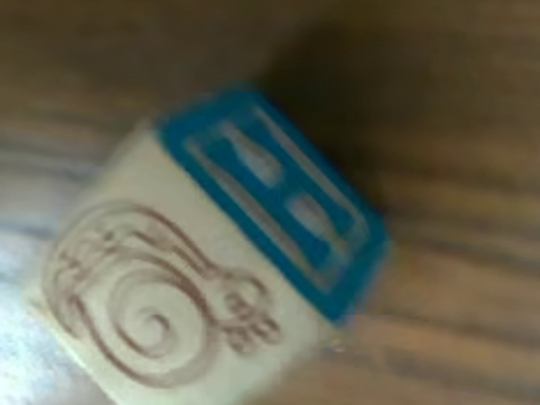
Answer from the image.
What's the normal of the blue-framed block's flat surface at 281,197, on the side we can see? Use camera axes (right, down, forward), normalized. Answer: x=0.66, y=-0.60, z=-0.45
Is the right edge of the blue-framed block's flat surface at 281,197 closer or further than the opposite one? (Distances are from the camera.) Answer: Further
